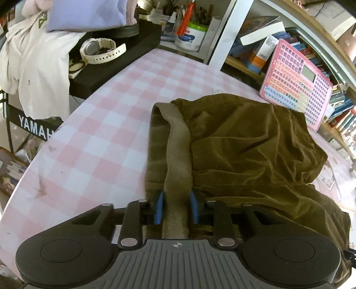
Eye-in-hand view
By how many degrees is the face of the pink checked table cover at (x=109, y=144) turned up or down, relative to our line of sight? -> up by 38 deg
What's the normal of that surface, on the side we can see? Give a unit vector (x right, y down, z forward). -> (0.29, -0.61, -0.74)
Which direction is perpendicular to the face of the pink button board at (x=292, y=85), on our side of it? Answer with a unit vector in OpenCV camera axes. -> (0.00, 0.39, -0.92)
